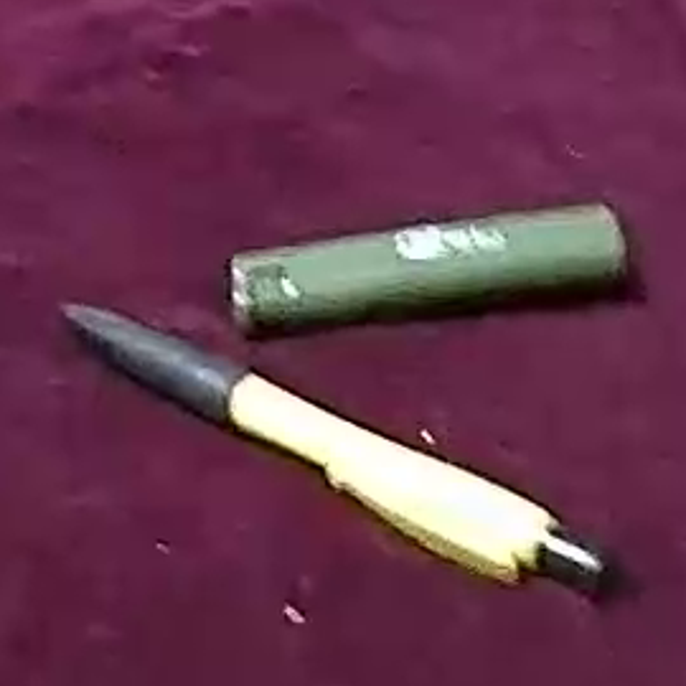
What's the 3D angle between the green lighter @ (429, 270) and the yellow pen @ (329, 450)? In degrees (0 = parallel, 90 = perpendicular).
45 degrees

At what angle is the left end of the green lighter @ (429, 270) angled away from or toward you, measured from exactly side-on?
Toward by 4 degrees

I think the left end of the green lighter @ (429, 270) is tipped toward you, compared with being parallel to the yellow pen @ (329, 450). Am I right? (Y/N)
Y

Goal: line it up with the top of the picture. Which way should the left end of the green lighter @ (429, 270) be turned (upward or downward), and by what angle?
Turn it up by 8 degrees

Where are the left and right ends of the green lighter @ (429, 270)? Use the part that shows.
(230, 302) and (632, 245)

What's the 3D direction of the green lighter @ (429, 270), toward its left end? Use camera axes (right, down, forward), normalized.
[-0.99, 0.12, 0.00]

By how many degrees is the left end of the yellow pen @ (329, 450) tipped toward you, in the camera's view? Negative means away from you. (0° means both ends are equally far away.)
-33

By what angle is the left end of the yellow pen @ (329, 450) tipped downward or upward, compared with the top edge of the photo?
Up by 27 degrees

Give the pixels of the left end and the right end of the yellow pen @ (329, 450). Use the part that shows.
(64, 310) and (602, 587)

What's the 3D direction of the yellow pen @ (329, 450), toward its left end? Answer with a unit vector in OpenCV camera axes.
[-0.76, -0.36, 0.54]

